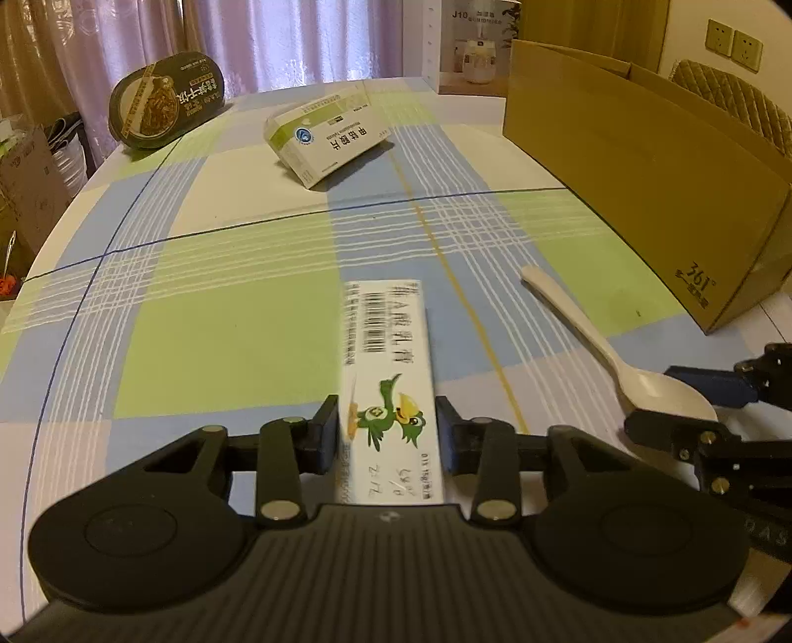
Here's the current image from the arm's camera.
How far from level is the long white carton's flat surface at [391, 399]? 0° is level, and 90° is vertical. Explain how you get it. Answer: Normal (right, down, forward): (0.02, -0.67, -0.74)
Up: (0.01, -0.64, -0.77)
Result: 2°
